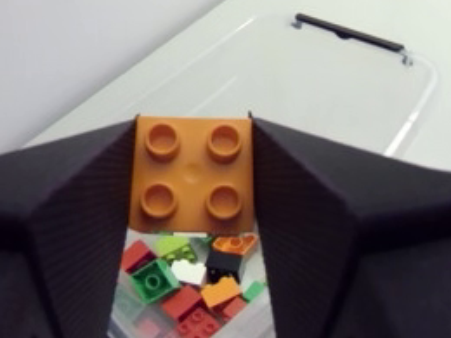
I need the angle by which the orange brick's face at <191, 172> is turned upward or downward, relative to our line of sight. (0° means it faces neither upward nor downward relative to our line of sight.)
3 degrees up

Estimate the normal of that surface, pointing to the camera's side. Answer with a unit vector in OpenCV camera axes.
[0.06, -0.06, -1.00]

